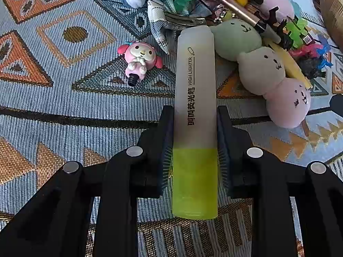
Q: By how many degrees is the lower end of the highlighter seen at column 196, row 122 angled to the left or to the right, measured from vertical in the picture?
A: 1° left.
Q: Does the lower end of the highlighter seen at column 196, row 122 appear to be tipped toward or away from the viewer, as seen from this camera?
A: Toward.
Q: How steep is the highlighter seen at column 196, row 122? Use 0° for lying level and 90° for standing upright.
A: 11°.
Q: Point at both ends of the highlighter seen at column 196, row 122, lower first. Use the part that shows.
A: column 194, row 219 and column 197, row 24
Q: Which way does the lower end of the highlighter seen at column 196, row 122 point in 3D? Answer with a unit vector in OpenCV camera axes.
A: x=-0.06, y=0.98, z=-0.17
